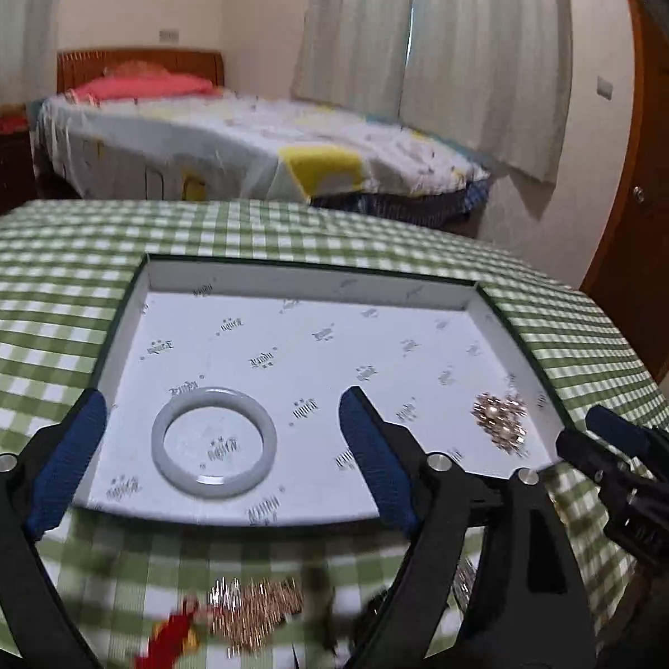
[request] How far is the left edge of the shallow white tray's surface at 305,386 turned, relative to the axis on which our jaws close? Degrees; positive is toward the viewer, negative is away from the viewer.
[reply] 3
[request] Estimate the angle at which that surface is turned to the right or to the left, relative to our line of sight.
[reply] to the right by 17°
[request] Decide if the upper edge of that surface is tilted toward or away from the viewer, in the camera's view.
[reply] away from the viewer
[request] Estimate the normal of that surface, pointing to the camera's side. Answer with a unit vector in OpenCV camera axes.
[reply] x=0.26, y=-0.74, z=-0.62
